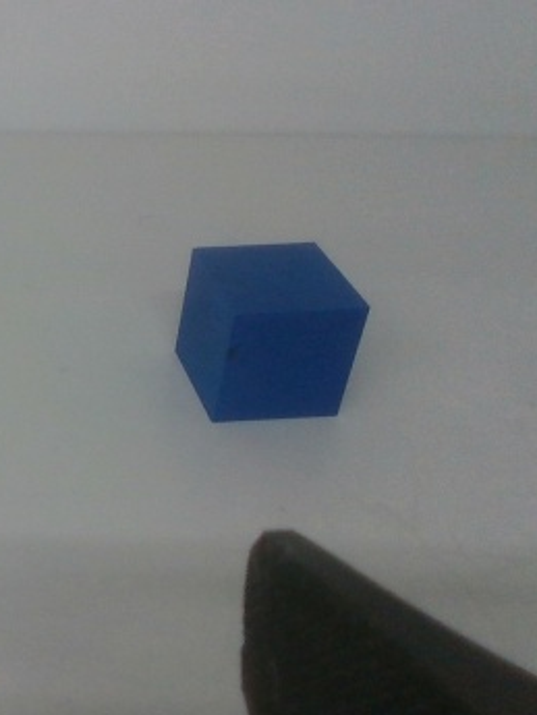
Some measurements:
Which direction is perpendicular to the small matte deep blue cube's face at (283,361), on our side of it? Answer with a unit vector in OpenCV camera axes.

(0.30, 0.61, -0.74)

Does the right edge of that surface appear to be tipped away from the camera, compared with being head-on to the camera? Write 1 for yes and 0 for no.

1

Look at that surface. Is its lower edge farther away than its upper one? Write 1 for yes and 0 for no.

1

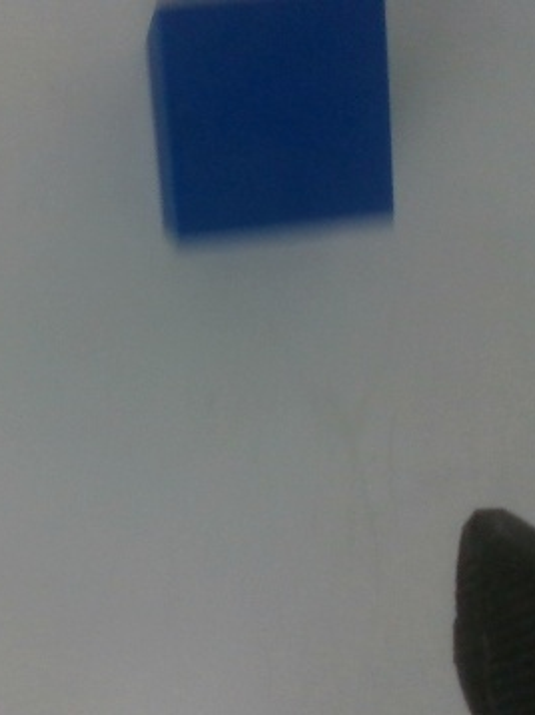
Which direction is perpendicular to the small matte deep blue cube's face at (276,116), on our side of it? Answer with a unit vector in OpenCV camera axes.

(0.19, 0.15, -0.97)

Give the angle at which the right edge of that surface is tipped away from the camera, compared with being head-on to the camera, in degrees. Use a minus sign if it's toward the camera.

11

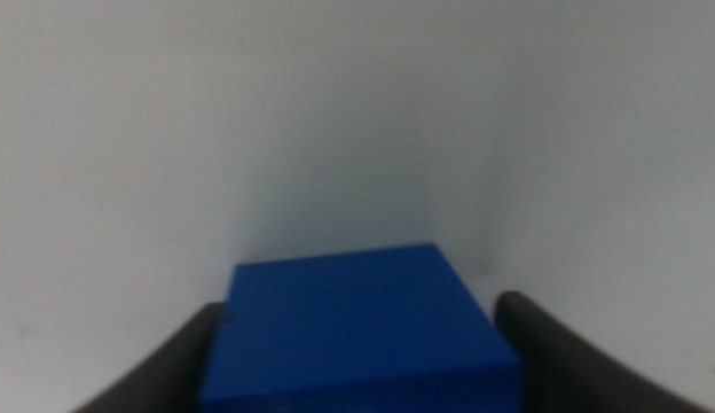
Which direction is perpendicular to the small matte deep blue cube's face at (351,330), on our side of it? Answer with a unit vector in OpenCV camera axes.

(0.02, -0.93, -0.36)

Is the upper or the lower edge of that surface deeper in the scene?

The upper edge.

